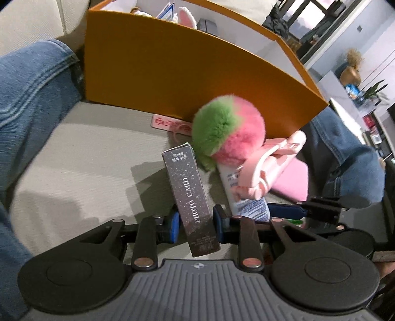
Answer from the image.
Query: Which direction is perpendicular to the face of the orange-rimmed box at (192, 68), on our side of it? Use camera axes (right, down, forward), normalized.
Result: (0.00, 0.87, -0.49)
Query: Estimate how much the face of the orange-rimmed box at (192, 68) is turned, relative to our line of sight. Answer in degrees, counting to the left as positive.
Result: 1
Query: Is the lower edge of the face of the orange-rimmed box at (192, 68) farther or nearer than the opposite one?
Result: farther
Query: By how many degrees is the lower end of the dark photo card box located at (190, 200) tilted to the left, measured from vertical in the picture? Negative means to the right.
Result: -15
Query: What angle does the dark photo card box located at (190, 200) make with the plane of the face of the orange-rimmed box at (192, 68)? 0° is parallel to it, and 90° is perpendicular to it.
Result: 67 degrees
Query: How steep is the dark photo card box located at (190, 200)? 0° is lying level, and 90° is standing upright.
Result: 9 degrees
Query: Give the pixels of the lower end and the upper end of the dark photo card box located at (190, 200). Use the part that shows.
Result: (205, 254) and (176, 145)
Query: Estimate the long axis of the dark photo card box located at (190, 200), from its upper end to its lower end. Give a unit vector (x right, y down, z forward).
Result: (0.26, 0.95, -0.19)
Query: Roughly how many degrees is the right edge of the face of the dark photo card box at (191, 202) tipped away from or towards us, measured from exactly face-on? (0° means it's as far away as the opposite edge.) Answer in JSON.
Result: {"direction": "towards", "degrees": 2}
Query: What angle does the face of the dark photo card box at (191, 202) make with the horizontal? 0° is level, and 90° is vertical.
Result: 28 degrees
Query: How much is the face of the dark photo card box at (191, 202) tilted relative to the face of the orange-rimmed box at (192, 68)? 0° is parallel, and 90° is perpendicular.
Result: 72 degrees
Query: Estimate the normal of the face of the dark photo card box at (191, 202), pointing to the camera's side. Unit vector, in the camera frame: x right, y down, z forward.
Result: (-0.01, -0.18, -0.98)
